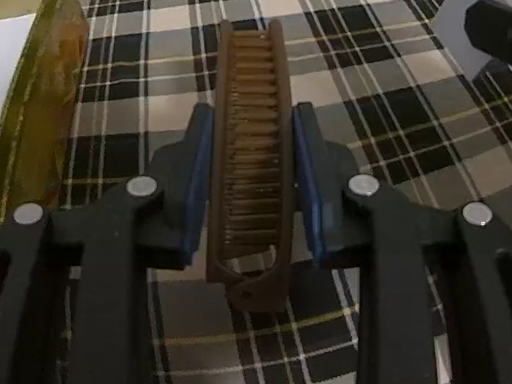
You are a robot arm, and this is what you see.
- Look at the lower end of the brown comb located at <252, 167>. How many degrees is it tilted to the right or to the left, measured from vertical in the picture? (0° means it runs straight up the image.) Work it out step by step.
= Ends: lower <245, 311>; upper <258, 21>
Result: 3 deg to the left
